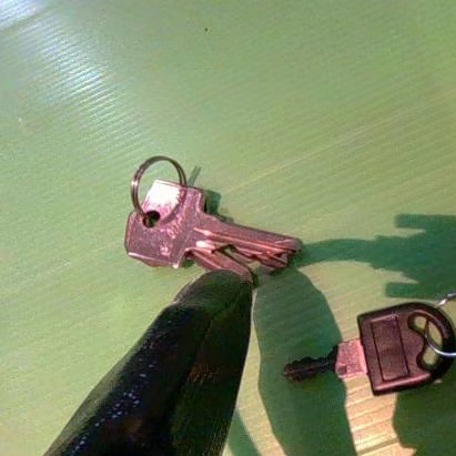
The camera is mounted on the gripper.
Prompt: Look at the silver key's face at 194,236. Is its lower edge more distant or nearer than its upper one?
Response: nearer

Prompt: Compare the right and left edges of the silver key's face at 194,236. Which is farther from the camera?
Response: the left edge

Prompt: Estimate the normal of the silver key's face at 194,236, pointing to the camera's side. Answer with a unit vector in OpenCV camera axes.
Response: [-0.37, -0.22, -0.90]

